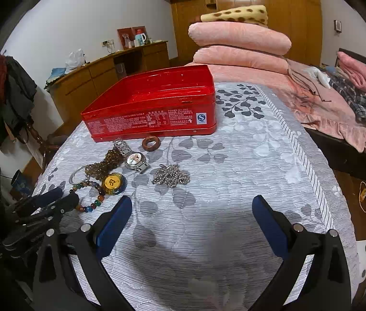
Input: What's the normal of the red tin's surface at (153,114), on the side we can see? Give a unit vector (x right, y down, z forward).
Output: [-0.09, 0.71, -0.70]
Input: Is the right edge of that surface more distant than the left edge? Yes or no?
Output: no
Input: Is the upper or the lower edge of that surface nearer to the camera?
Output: upper
